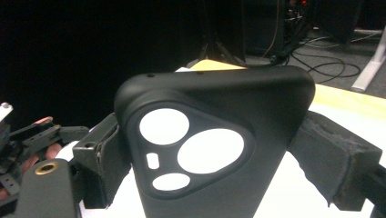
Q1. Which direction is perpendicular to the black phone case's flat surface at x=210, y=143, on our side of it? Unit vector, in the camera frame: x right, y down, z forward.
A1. [0.14, 0.50, -0.86]

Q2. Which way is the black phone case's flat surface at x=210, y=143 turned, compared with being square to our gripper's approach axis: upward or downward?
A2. Down.

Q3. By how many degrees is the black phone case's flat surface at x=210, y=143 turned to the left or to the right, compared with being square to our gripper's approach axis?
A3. 8 degrees right.

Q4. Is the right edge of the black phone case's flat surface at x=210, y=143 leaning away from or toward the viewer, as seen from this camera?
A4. Away.

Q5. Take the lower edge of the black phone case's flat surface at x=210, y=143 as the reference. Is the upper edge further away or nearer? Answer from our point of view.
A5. Nearer.

